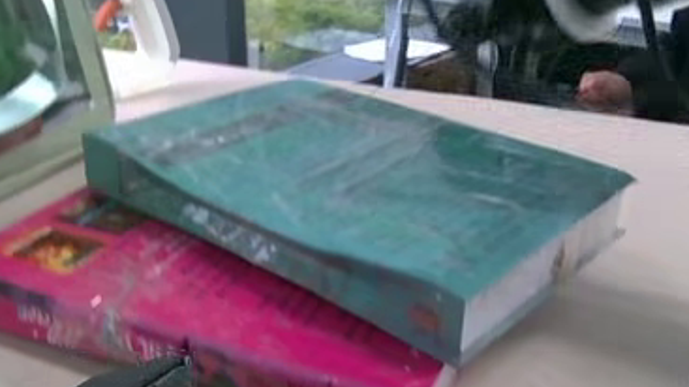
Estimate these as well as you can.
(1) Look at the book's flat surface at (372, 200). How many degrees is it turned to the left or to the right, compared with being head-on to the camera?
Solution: to the right by 4 degrees
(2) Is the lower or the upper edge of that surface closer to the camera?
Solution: the lower edge
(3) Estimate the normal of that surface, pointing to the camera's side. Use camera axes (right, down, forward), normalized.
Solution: [0.01, -0.92, -0.40]
